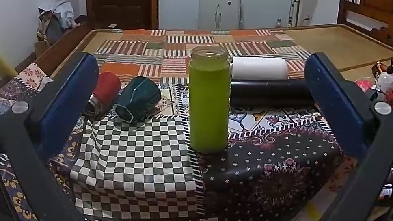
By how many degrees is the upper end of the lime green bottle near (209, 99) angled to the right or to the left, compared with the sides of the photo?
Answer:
To the right by 1°.
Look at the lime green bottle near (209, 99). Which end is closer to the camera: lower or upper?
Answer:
The upper end.
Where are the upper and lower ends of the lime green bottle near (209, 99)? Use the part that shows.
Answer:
(209, 45) and (208, 152)
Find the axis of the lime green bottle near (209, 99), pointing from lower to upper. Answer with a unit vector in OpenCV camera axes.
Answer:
(-0.01, -0.86, -0.52)
